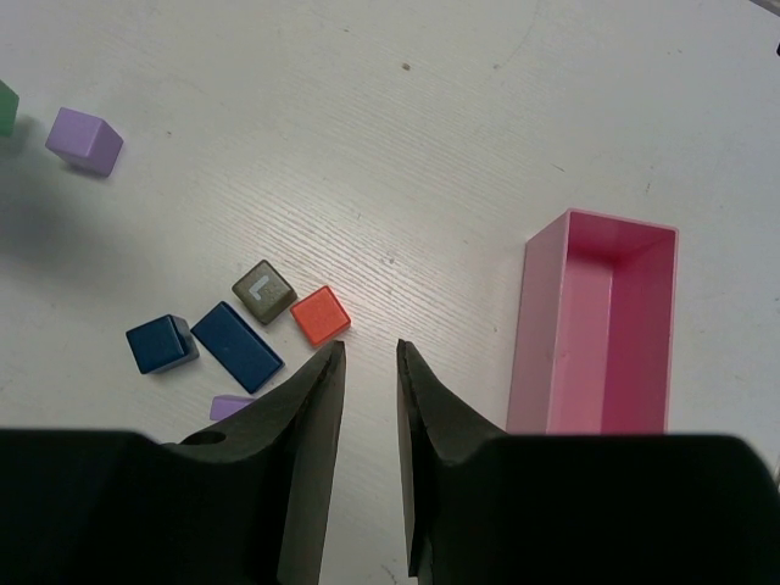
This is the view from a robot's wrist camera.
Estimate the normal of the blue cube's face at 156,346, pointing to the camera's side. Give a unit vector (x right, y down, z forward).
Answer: x=0.07, y=-0.18, z=-0.98
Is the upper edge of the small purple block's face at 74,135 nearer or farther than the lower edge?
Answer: farther
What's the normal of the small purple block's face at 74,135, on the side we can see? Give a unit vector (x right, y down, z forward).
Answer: x=0.08, y=-0.16, z=-0.98
